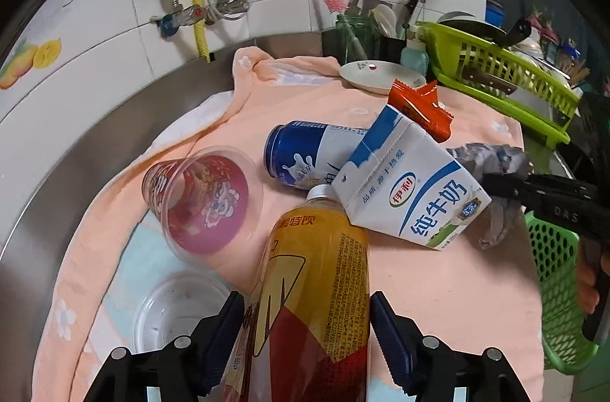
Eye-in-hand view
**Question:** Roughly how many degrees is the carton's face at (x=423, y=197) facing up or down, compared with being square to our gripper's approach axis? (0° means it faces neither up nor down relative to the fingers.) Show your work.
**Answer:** Normal (right, down, forward): (0.19, 0.60, -0.77)
Fingers: (0.00, -0.12, 0.99)
Result: Down by 31 degrees.

